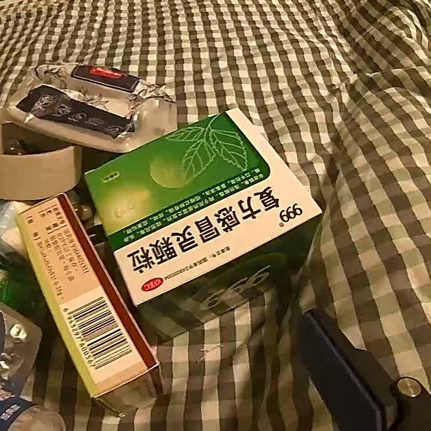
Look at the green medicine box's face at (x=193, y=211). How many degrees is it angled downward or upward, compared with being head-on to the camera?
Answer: Up by 28 deg
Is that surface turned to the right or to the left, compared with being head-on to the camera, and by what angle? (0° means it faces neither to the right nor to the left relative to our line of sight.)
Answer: Left by 6 deg
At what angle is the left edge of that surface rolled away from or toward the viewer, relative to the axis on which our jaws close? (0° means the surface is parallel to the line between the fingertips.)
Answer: Away by 11 deg
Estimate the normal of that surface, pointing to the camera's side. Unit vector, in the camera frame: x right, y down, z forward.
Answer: (-0.04, -0.46, -0.89)
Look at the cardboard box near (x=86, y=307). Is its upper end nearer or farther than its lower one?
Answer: Farther
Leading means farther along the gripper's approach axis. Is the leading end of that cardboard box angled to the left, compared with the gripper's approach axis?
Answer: Yes
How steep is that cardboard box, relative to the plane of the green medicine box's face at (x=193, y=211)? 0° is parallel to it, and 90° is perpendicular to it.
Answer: 5 deg
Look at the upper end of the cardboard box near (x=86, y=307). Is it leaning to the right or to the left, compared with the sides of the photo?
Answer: Left
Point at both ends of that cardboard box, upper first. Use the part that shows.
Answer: (x=37, y=204) and (x=141, y=407)
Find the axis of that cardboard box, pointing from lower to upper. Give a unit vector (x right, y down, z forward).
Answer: (-0.58, -0.66, 0.47)
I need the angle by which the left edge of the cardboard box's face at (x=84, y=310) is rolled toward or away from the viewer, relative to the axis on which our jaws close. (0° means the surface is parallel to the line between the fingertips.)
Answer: Away by 7 deg
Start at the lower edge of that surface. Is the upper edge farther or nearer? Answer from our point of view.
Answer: Farther
